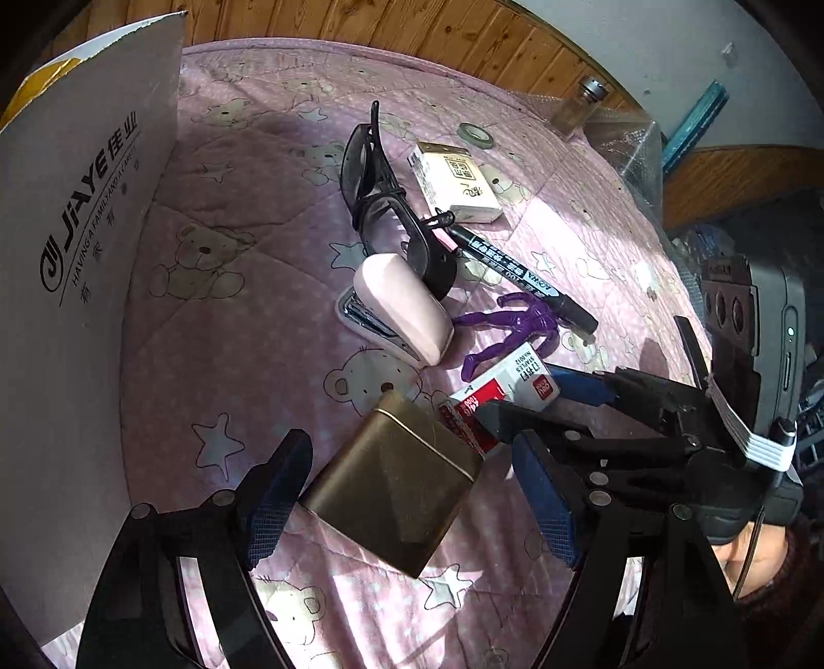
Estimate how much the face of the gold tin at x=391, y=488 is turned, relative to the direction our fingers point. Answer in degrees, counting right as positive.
20
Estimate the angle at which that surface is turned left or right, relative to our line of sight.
Right by 14 deg
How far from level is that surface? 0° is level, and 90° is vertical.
7 deg
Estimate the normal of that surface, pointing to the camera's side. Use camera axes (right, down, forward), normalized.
x=0.30, y=-0.35, z=-0.89
